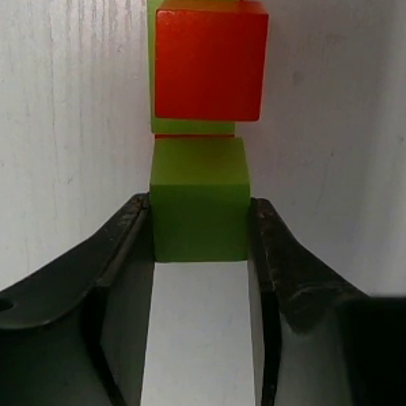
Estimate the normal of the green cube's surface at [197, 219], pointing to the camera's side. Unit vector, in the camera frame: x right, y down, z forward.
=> (-0.02, 0.52, -0.86)
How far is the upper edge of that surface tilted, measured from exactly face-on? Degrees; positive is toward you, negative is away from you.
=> 33
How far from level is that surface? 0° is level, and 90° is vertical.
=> 4 degrees.
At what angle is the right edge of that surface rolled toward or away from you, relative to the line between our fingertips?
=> Away from me by 1 degree.
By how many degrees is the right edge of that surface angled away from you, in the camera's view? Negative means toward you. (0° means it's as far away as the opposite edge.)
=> -2
